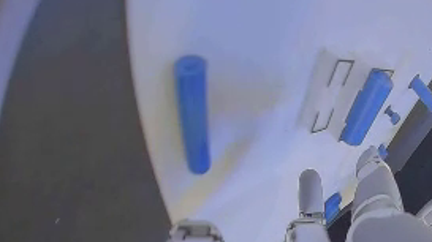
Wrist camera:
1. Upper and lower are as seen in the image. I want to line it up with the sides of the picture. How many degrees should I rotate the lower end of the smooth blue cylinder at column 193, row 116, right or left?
turn it 5° left
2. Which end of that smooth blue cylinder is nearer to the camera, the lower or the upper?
the upper end
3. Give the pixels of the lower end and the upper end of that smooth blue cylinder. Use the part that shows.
column 200, row 174 and column 190, row 55
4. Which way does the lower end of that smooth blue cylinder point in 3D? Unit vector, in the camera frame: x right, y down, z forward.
(0.04, 0.78, 0.62)
